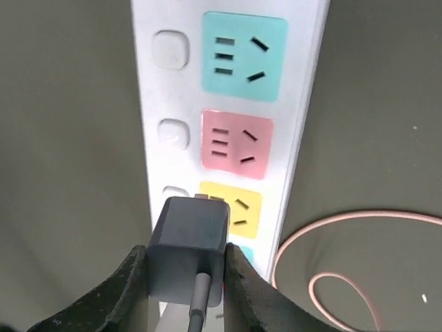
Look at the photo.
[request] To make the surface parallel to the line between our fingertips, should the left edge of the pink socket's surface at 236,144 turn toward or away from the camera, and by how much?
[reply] turn it toward the camera by 18°
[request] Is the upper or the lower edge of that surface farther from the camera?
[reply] the lower edge
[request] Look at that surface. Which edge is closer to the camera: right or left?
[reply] the right edge
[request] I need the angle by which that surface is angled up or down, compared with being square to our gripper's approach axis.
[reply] up by 10°
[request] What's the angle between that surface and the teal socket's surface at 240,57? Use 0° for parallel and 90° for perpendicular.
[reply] 1°
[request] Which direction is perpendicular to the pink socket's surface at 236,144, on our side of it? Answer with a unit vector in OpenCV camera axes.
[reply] [-0.26, 0.54, -0.80]
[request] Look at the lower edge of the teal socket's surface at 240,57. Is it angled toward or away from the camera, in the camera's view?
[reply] away from the camera
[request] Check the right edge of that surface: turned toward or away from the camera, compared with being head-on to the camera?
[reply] toward the camera
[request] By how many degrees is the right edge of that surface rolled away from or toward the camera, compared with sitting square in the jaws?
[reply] toward the camera by 19°
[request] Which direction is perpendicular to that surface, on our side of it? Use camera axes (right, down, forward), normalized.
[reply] [-0.28, 0.55, -0.79]
